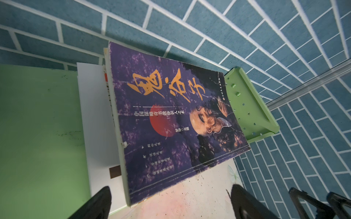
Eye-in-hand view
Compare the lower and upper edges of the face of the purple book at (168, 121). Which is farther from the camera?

the upper edge

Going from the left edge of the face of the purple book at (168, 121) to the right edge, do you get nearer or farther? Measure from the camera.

farther

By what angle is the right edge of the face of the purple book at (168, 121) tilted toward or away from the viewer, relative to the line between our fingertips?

away from the viewer by 32°

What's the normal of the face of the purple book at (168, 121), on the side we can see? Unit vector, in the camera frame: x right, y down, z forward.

[0.56, -0.43, -0.71]

